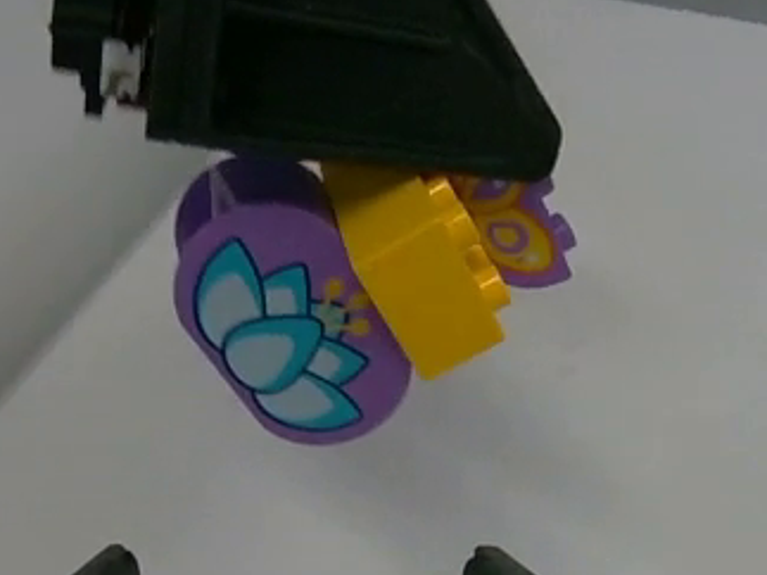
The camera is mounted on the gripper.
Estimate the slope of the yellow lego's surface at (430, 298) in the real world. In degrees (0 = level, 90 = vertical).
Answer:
68°
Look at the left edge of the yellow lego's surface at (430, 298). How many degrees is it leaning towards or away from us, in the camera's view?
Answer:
10° towards
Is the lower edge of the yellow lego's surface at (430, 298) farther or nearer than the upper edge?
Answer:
farther
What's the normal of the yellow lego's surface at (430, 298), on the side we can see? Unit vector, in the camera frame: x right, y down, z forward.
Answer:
[0.12, 0.37, -0.92]
